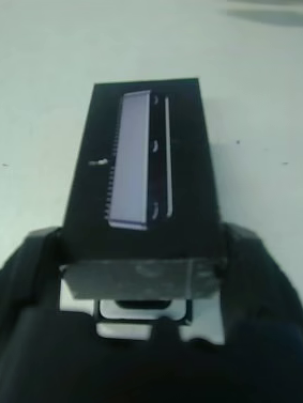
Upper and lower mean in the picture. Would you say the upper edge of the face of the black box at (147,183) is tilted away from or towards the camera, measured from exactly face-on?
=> Away
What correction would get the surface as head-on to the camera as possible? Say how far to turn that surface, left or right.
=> Turn it right by 6°
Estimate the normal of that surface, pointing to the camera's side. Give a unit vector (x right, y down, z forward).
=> (-0.06, -0.69, -0.73)
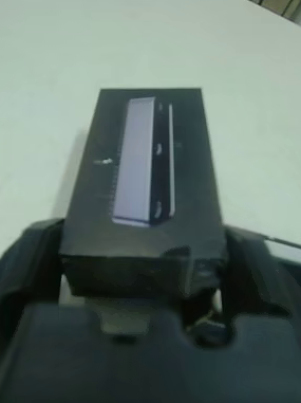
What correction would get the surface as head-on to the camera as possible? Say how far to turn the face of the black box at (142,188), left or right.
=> 0°
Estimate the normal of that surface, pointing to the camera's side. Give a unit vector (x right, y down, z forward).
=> (0.02, -0.72, -0.69)
